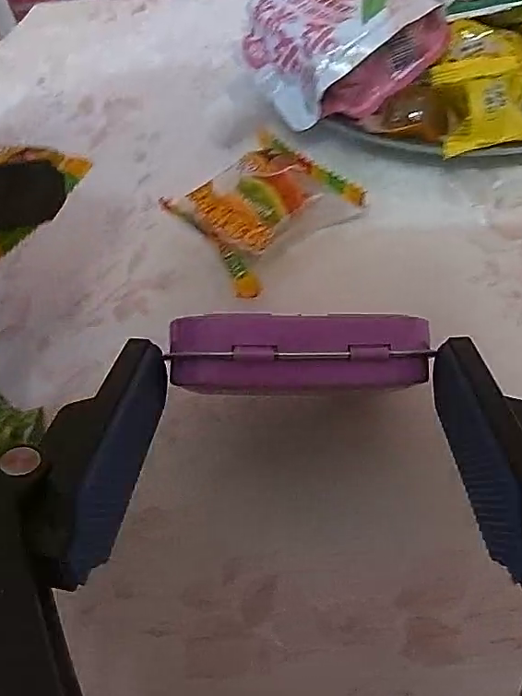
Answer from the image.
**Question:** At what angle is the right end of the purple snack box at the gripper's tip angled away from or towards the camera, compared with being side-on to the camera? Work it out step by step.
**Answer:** Ends: right [429, 348]; left [170, 357]
Axis, left to right (right, down, forward): [1.00, -0.03, -0.06]
Result: 0 deg

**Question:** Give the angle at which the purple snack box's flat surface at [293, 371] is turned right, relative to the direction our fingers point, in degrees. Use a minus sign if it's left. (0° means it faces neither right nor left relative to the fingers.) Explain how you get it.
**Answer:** Normal (right, down, forward): [-0.06, 0.02, -1.00]
Fingers: [0.07, -0.49, 0.87]
Result: 1

